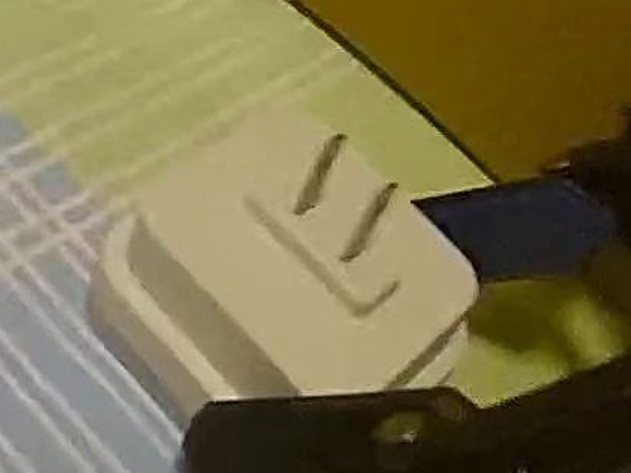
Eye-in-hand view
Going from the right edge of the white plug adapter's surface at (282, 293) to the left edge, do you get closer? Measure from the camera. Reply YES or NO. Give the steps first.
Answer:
Normal (right, down, forward): x=0.33, y=-0.62, z=-0.72
Result: YES
